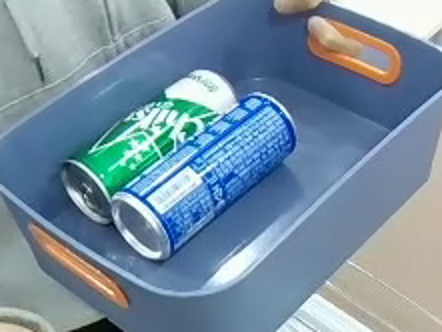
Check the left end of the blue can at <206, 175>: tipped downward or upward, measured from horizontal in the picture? Down.
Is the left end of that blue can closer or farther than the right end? Closer.
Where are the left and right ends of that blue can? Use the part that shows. <127, 241> and <286, 111>
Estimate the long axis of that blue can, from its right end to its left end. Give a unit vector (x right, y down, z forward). (-0.64, 0.53, -0.55)
